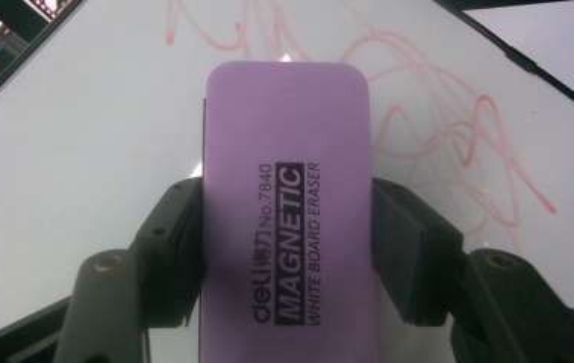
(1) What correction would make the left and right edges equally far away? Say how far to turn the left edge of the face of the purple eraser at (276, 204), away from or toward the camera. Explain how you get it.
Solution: Normal (right, down, forward): x=0.03, y=-0.11, z=-0.99
Result: 0°
